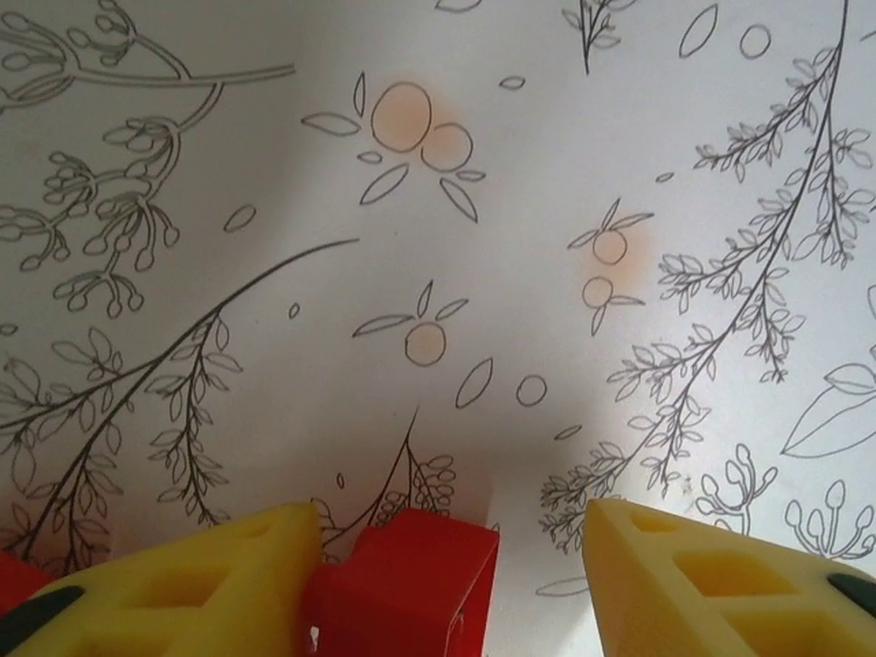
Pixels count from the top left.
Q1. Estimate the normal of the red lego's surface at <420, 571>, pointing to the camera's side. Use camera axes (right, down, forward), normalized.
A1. [0.14, -0.99, -0.09]

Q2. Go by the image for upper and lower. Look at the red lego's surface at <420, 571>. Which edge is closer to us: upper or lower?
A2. The lower edge

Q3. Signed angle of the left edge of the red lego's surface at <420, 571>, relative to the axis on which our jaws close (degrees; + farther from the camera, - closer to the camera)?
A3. -9

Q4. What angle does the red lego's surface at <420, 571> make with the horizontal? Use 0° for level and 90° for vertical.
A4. 90°

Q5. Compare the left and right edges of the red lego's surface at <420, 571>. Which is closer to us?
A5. The left edge

